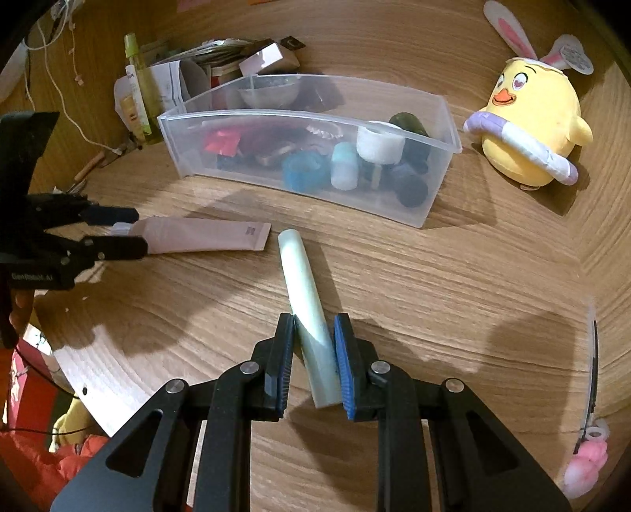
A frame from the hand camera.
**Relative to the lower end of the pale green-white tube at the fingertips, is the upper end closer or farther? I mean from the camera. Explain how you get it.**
Ends: upper (287, 229); lower (332, 405)
Axis, lower to upper (right, down, forward): [-0.24, -0.75, 0.62]
Result: farther

